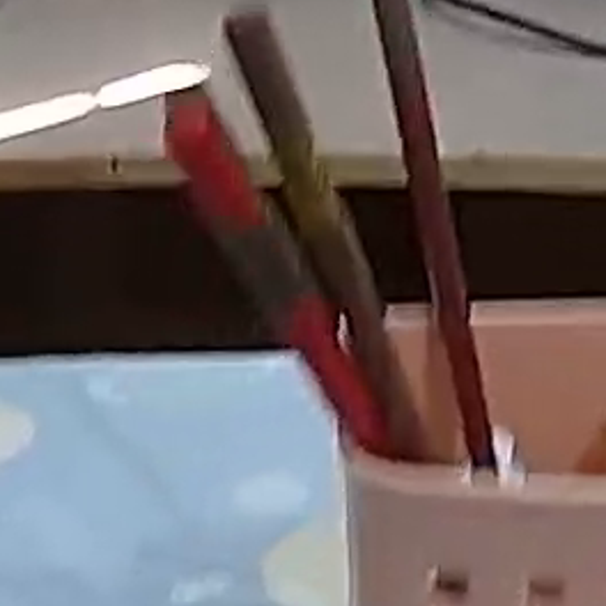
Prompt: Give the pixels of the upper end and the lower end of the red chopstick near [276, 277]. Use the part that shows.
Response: [167, 100] and [386, 454]

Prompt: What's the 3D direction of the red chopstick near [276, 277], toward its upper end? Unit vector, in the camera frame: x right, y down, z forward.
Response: x=-0.40, y=-0.66, z=-0.64

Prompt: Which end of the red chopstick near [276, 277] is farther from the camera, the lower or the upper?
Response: Lower.

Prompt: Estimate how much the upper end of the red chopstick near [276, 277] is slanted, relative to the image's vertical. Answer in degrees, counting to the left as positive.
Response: 32

